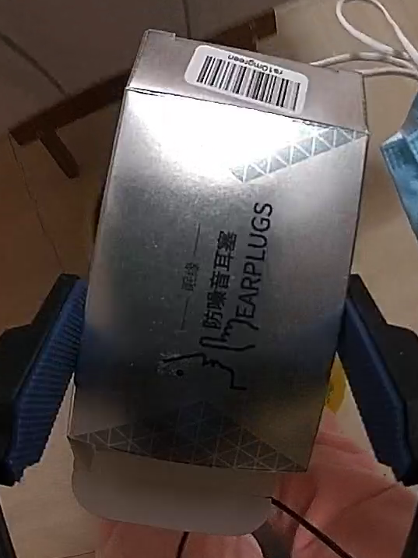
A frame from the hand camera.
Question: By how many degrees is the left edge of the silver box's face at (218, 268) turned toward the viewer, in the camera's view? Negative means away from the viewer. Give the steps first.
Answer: Normal (right, down, forward): (0.05, 0.08, -1.00)
Result: 4

